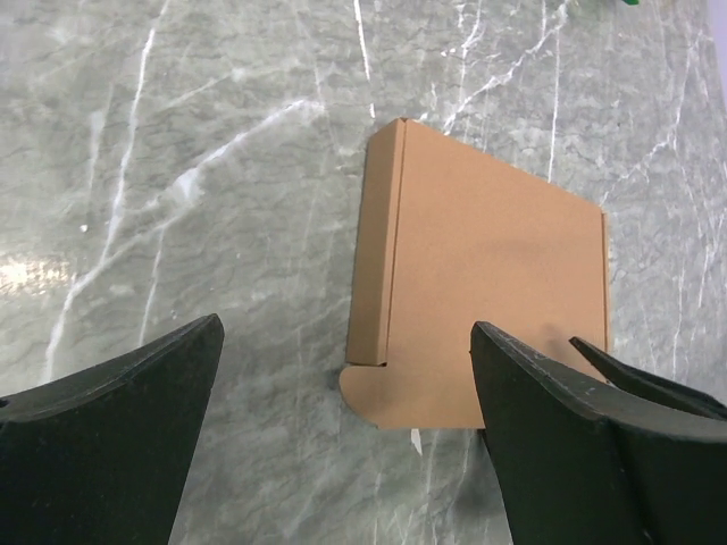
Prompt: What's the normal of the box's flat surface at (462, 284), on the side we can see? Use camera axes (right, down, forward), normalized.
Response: (0.53, -0.11, -0.84)

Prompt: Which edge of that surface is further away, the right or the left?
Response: the right edge

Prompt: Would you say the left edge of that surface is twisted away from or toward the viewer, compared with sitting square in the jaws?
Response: toward the viewer

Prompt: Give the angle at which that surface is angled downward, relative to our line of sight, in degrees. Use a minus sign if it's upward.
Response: -7

